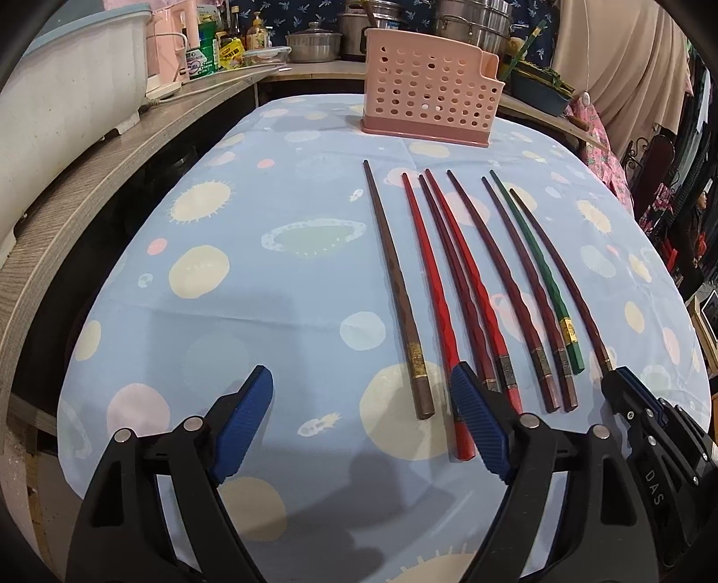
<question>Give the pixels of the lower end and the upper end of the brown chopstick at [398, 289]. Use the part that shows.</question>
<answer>[426, 419] and [364, 160]</answer>
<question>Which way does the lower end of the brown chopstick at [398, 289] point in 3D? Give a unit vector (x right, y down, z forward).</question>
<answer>x=0.11, y=0.80, z=-0.59</answer>
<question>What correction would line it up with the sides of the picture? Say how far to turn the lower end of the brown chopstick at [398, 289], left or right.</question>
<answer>turn it 14 degrees left</answer>
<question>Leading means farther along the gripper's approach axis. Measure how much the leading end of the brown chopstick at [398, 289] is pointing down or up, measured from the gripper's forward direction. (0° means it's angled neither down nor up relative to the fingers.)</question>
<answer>38 degrees up</answer>
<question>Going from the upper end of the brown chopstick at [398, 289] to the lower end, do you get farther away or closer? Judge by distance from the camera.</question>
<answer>closer</answer>
